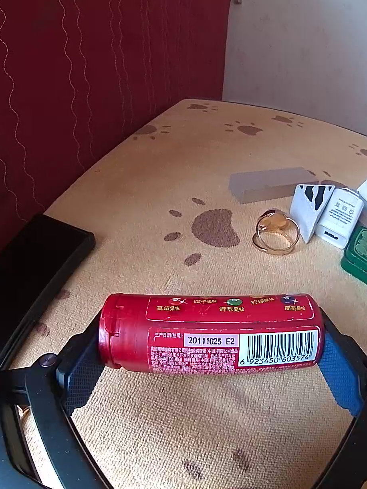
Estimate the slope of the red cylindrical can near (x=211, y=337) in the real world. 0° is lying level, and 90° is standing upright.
2°.

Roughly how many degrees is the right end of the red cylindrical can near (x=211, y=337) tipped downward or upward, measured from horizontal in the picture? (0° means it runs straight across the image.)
0°.

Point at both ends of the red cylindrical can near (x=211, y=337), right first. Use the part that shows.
(x=324, y=330) and (x=99, y=329)

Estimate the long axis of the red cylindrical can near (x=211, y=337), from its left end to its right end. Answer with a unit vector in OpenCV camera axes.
(1.00, 0.02, -0.09)

